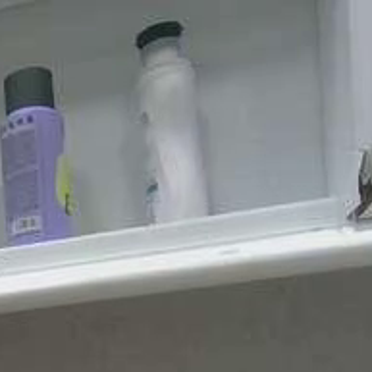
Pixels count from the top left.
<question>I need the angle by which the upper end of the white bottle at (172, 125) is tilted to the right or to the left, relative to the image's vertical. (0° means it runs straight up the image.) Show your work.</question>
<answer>Ends: upper (158, 23); lower (184, 220)
Result: 8° left.</answer>
